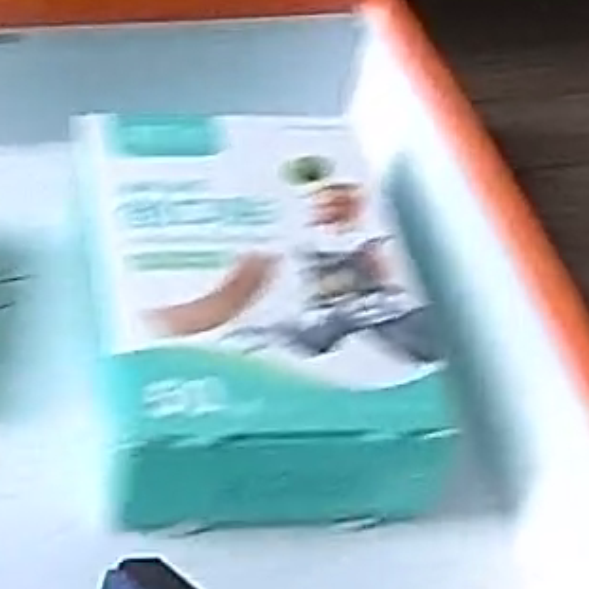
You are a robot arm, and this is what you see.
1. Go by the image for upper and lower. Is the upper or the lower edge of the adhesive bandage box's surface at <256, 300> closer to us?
The lower edge
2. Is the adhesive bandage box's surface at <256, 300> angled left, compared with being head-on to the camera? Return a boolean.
False
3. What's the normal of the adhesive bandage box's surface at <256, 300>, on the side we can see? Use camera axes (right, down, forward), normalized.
x=0.19, y=-0.69, z=-0.70
